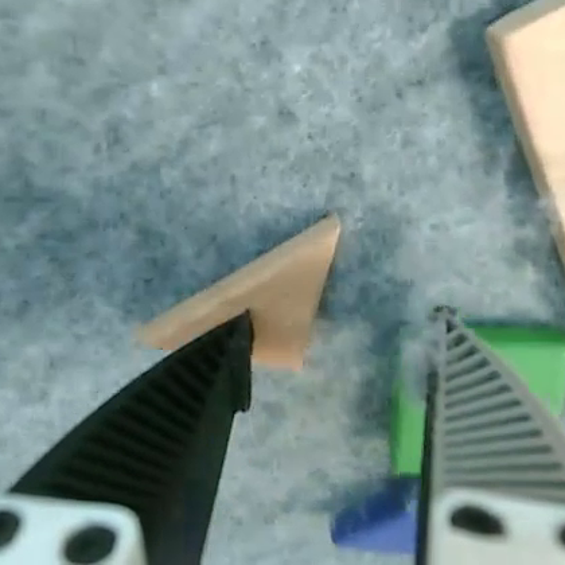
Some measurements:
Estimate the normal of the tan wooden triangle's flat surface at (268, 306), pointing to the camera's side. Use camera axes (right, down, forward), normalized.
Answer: x=-0.03, y=0.60, z=-0.80
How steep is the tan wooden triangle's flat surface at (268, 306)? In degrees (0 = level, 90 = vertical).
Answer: 4 degrees
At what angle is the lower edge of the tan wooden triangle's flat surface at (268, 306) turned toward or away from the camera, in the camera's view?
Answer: 39 degrees away
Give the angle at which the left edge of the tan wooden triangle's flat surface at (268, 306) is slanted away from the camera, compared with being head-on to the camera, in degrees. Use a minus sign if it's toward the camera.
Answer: 3
